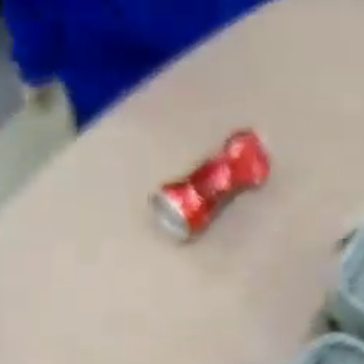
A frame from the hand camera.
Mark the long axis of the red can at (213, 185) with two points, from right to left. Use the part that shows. (265, 146) and (162, 225)
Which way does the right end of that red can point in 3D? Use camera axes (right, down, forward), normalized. (0.69, -0.50, 0.51)
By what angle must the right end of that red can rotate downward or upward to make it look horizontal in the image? Turn it 37° down
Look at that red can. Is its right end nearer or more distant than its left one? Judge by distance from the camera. More distant
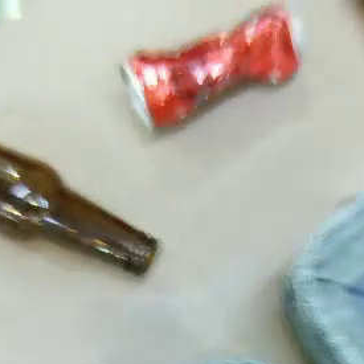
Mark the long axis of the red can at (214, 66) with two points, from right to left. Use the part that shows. (299, 35) and (131, 101)
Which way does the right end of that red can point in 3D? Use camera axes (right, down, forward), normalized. (0.87, -0.44, 0.23)
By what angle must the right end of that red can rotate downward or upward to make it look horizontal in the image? Turn it 21° down
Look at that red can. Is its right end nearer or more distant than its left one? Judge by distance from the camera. More distant
